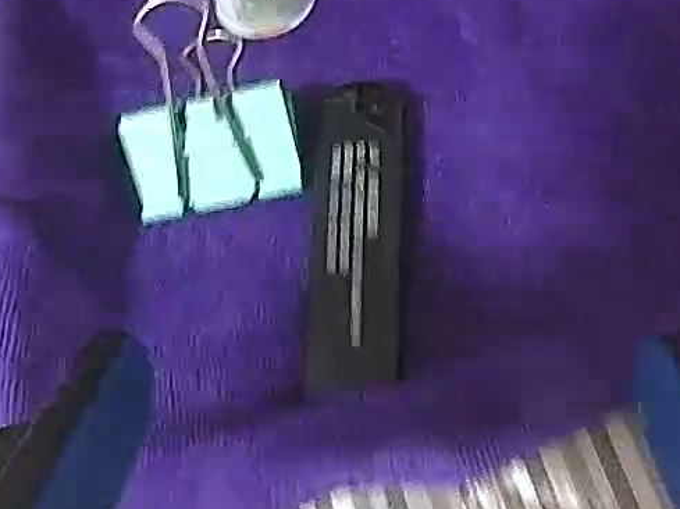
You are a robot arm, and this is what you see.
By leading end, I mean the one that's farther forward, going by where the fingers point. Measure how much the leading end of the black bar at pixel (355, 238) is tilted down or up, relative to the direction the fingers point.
up by 43 deg
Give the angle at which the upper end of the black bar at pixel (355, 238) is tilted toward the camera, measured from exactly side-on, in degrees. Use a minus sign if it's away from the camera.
-24
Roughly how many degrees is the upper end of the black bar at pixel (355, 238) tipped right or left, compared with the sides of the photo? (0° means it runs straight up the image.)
right by 1 deg
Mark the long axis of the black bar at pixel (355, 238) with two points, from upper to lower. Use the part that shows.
(359, 82) and (352, 394)
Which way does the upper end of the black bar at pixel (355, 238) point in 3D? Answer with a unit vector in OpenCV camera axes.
(0.03, -0.92, 0.38)
